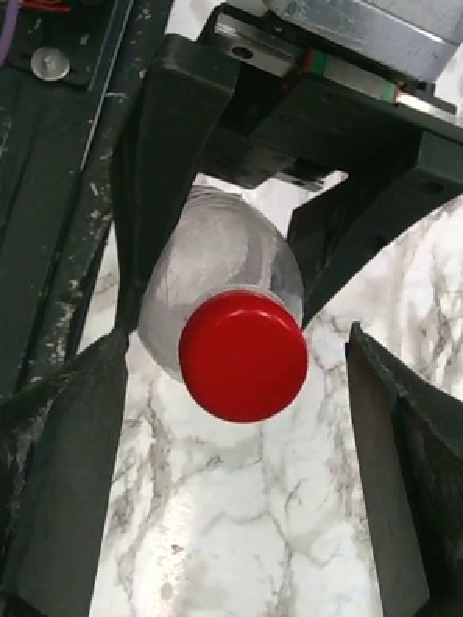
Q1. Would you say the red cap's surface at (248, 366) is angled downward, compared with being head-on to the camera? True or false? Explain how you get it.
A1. Normal (right, down, forward): (0.06, 0.30, -0.95)
Result: True

